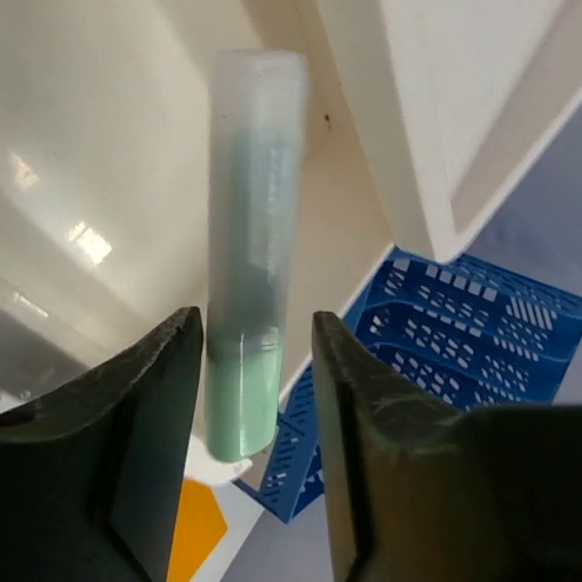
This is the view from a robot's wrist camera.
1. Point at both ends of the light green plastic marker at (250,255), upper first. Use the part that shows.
(258,50) and (242,461)
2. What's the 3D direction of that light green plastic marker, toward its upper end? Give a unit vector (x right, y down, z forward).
(0.07, -0.83, -0.56)
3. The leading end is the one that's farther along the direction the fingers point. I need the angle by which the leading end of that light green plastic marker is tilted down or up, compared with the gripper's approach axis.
up by 70°
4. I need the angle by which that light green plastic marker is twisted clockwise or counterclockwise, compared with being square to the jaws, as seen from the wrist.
clockwise by 4°
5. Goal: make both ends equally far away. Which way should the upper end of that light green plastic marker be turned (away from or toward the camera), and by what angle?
turn it away from the camera by 35°
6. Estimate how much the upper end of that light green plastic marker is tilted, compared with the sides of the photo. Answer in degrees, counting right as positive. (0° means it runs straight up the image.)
2
